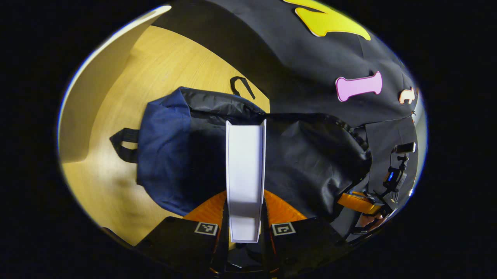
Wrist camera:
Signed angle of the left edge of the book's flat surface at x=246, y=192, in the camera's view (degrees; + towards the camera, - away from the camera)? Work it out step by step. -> Normal (right, down, forward): (0.01, -0.05, -1.00)
Result: 0
